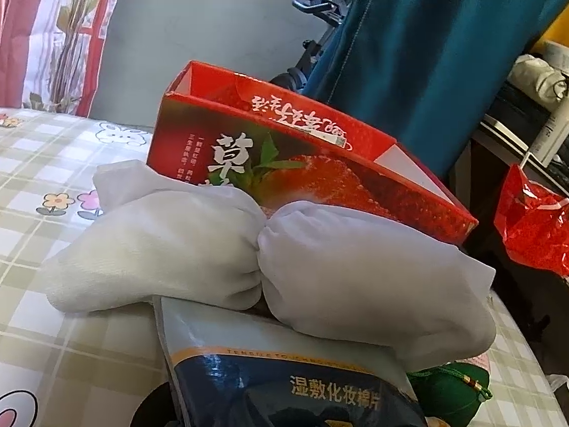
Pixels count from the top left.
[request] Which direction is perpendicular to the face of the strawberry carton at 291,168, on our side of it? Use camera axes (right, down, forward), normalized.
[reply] (0.13, 0.47, -0.87)
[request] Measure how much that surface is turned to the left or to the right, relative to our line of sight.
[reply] to the right by 9°
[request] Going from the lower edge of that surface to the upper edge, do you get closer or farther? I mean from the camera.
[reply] closer
